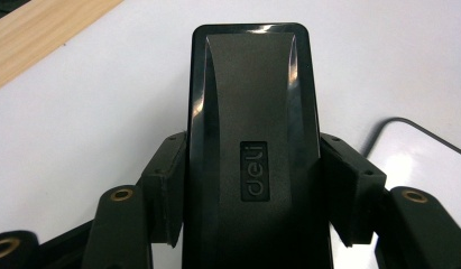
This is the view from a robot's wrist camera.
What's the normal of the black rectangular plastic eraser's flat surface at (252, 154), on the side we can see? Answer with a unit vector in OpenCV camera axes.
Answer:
(-0.02, -0.25, -0.97)
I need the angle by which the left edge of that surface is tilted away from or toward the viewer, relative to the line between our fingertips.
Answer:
1° away from the viewer.
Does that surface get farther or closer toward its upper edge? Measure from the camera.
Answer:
Farther.
